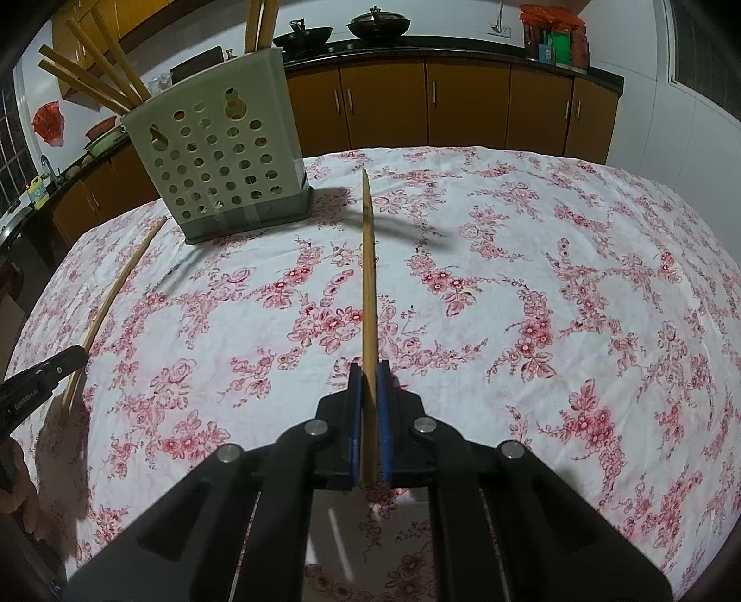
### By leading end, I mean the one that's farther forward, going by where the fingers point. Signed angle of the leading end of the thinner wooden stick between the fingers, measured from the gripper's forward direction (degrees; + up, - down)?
35

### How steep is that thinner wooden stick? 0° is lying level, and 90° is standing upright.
1 degree

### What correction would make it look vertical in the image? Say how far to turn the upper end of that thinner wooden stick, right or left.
Turn it 1 degree right

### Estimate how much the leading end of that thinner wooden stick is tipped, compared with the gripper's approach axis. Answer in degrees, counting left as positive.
1

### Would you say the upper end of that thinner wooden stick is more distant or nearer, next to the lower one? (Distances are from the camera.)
More distant

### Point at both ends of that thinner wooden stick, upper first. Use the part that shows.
(367, 169) and (371, 483)

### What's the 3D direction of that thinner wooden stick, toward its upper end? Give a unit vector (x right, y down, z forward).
x=-0.01, y=-0.76, z=0.65

